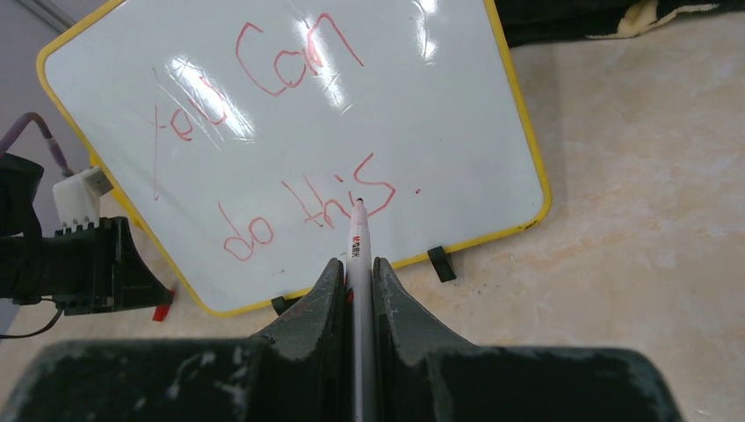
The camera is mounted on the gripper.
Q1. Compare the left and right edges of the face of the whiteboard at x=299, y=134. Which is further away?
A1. left

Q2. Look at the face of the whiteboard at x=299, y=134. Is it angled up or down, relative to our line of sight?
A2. down

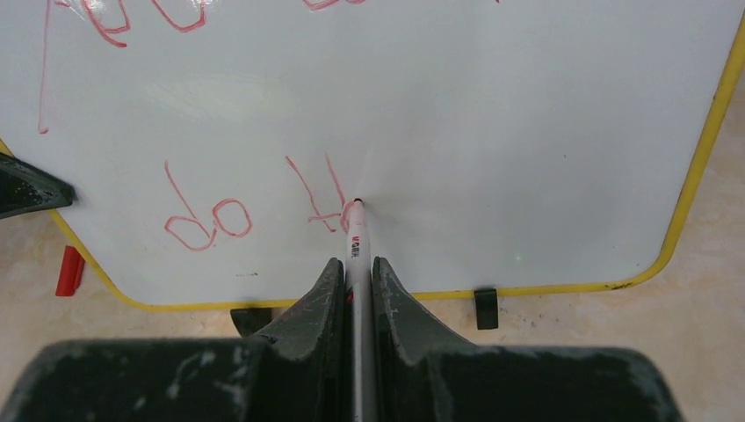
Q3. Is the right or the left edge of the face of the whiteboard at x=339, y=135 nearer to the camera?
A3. right

